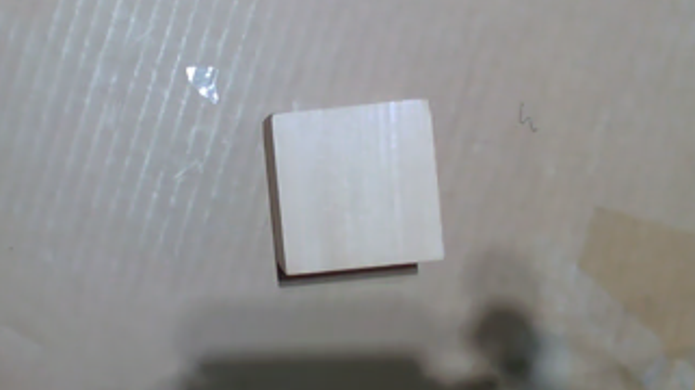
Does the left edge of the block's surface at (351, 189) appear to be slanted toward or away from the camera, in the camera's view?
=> toward the camera
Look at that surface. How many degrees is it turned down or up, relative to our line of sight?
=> 0 degrees
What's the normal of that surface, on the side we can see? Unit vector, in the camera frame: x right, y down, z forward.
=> (0.16, 0.00, -0.99)
